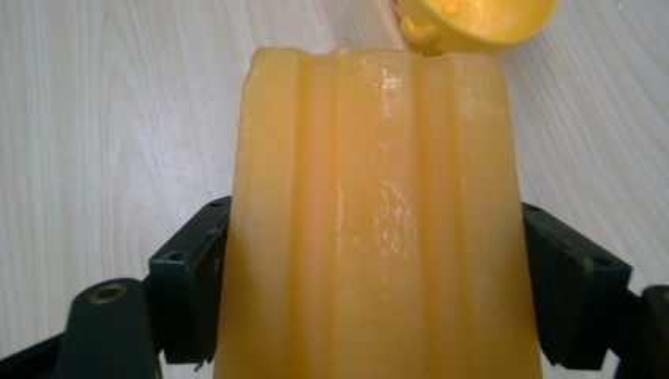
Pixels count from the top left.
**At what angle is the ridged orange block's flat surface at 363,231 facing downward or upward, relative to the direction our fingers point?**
upward by 32°

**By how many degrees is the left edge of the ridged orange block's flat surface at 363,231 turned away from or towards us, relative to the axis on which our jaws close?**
away from us by 1°

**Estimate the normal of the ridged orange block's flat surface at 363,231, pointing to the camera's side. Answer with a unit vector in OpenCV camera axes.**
x=0.00, y=-0.25, z=-0.97

